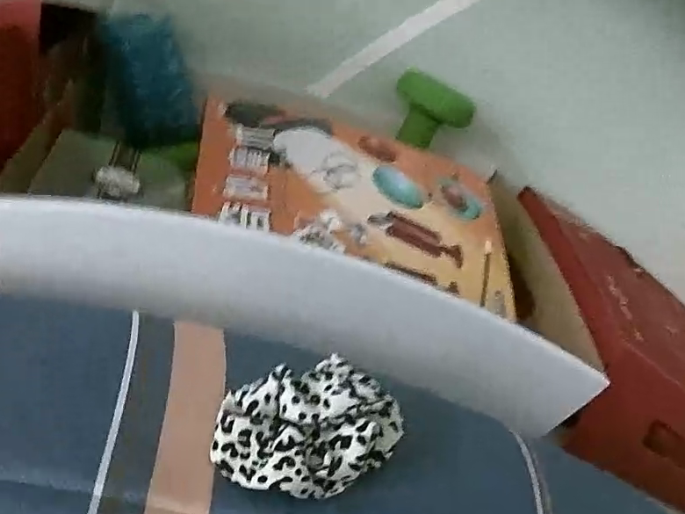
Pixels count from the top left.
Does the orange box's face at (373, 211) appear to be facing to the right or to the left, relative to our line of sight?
to the right

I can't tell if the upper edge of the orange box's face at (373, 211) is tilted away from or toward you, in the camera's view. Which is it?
away from me

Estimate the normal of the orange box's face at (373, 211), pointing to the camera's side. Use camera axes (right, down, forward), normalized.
[0.35, -0.56, -0.75]

